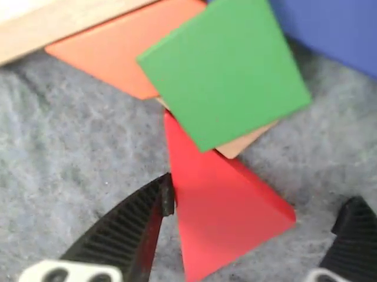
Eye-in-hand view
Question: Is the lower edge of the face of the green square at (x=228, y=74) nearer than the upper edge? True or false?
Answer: false

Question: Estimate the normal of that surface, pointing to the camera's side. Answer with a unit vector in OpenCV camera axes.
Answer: [-0.19, 0.49, -0.85]

